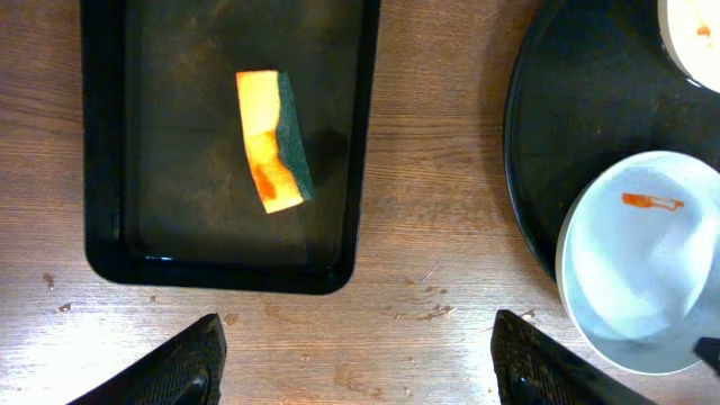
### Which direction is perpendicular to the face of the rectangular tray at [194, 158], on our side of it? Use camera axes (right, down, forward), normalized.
(0.11, 0.16, -0.98)

